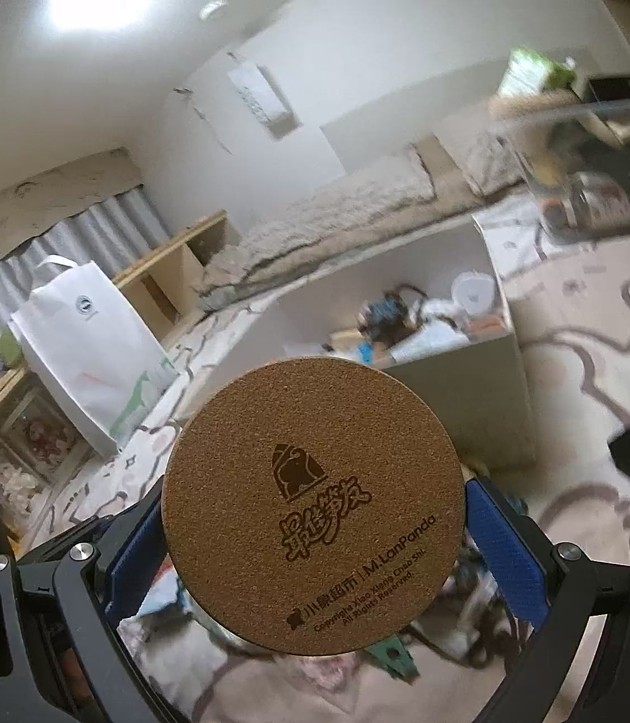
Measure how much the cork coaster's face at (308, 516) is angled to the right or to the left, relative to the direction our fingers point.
to the right by 12 deg

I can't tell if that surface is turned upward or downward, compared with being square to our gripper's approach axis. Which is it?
upward

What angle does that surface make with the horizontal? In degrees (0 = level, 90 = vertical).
53 deg

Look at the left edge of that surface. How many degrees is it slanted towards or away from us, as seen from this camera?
towards us by 7 deg

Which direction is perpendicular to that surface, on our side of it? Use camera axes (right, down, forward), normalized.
x=0.15, y=-0.35, z=-0.93

